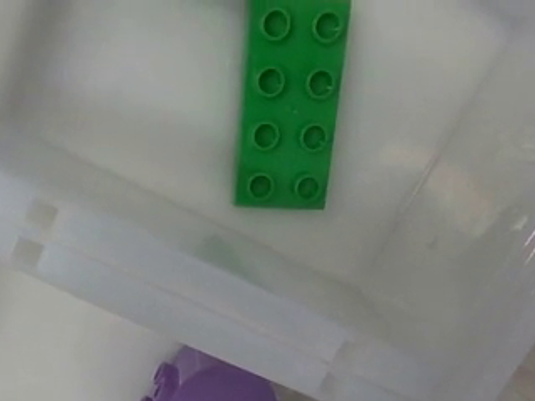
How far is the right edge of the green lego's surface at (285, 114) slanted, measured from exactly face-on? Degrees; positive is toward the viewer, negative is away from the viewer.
-8
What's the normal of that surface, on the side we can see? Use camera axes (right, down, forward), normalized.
[0.11, 0.13, -0.98]
